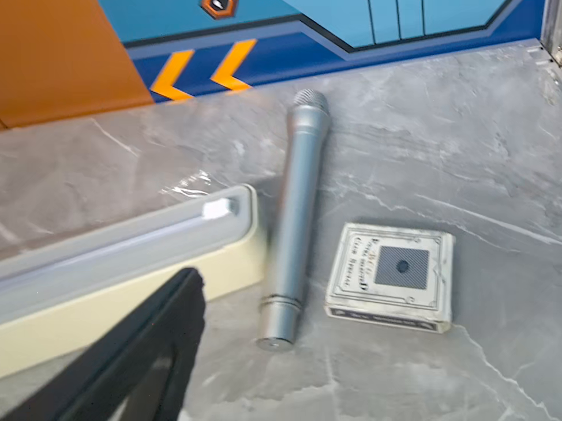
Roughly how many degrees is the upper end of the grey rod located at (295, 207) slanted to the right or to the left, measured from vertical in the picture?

right by 9 degrees

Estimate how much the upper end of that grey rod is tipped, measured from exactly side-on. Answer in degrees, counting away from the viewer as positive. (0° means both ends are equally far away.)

34

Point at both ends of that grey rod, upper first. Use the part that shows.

(314, 90) and (273, 350)

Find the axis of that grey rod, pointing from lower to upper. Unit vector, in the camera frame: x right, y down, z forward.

x=0.14, y=-0.85, z=0.51

